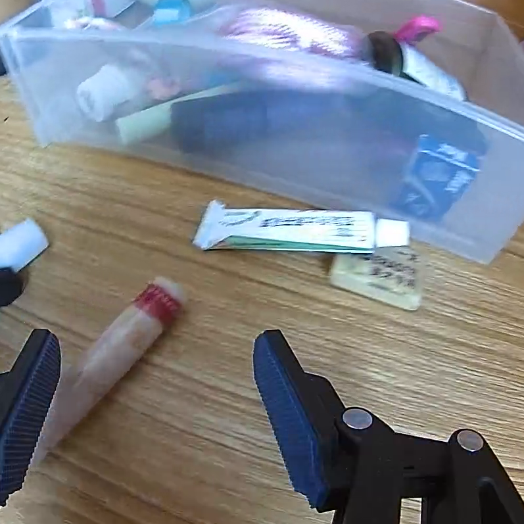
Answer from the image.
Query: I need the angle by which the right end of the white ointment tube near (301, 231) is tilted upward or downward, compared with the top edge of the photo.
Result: Downward by 2 degrees
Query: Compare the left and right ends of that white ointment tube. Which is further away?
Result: The left end
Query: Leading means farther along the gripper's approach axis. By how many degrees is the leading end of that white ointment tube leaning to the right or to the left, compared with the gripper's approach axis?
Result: To the left by 54 degrees
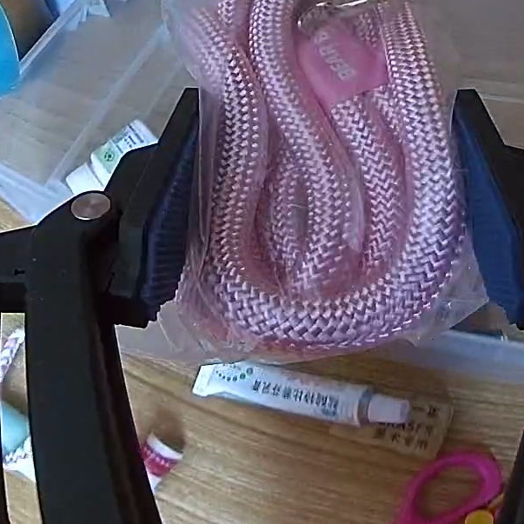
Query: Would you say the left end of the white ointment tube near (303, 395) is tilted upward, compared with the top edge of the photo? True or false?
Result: True
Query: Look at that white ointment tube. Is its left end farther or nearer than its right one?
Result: Farther
